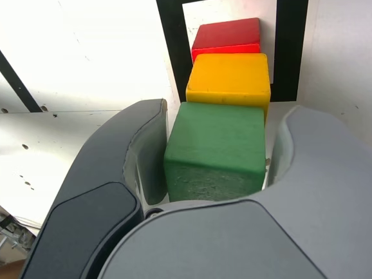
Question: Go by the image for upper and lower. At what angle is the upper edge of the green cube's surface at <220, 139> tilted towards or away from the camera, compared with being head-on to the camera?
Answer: away by 40 degrees

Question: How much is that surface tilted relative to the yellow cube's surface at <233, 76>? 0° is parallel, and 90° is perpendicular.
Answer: 3 degrees

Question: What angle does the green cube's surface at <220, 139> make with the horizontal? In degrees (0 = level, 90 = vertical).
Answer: 85 degrees

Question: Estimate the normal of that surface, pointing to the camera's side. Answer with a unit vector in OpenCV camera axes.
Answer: x=-0.10, y=-0.64, z=-0.76

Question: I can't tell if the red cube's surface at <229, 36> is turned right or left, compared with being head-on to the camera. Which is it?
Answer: left

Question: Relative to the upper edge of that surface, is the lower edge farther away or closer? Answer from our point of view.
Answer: closer

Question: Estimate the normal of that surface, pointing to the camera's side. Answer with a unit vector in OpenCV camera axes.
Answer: x=-0.17, y=-0.70, z=-0.69

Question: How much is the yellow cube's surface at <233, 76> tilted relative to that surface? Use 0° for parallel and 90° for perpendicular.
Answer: 5 degrees

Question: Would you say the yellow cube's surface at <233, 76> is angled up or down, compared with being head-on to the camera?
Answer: up

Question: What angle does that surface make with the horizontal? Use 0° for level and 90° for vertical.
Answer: 88 degrees

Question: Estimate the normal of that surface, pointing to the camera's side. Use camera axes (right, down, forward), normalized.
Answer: x=-0.10, y=-0.69, z=-0.72

